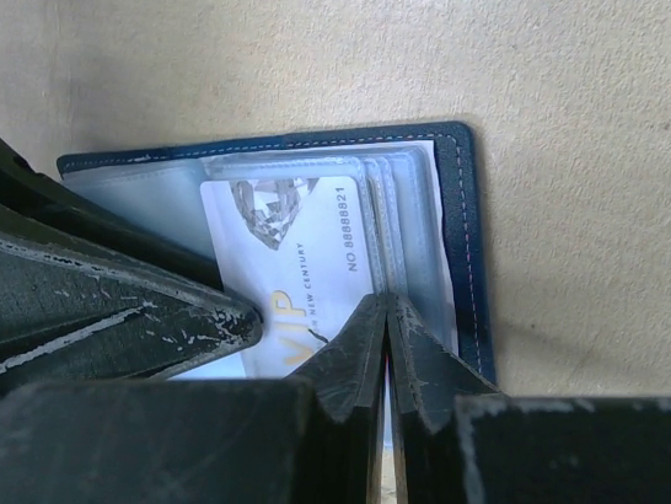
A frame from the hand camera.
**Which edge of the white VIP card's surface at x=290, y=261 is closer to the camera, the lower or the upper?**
the upper edge

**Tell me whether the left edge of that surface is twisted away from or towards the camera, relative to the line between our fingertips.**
away from the camera

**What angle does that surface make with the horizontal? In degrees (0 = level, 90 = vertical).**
4°

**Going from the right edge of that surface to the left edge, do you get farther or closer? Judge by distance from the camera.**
farther

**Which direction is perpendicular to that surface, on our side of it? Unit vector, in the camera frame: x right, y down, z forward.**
[-0.43, 0.38, -0.82]

